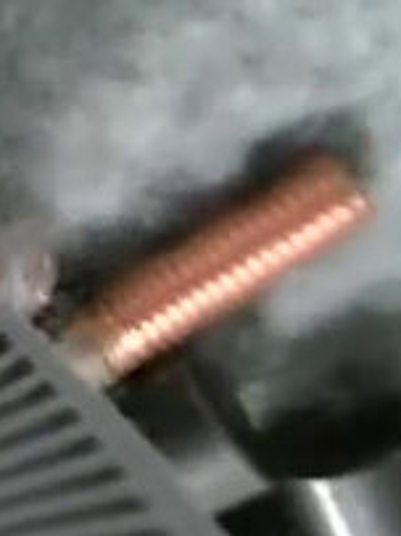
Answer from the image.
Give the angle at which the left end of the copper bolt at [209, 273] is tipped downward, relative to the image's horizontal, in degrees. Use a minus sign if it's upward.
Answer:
32
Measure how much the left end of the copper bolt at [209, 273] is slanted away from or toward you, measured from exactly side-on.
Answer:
away by 6 degrees
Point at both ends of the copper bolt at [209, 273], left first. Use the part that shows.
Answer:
[71, 360] and [357, 179]
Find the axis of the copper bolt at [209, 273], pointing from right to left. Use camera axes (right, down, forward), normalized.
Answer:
(-0.81, 0.57, 0.10)
